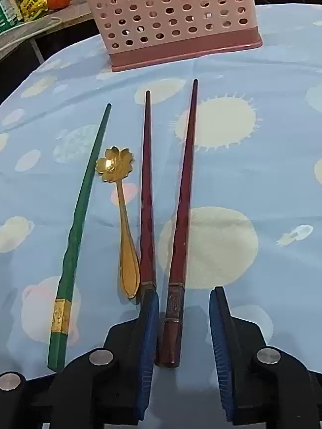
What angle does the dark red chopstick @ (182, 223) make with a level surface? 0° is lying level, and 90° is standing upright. 0 deg.
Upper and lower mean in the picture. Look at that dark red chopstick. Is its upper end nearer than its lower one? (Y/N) N
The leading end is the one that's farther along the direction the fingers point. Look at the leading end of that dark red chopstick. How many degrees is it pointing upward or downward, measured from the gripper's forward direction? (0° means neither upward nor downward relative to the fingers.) Upward by 39 deg.
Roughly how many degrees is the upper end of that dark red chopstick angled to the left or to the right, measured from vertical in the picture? To the right by 5 deg.
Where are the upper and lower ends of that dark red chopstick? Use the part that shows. (196, 79) and (169, 367)
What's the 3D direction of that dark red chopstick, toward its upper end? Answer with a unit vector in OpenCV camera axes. (0.12, -0.79, 0.61)
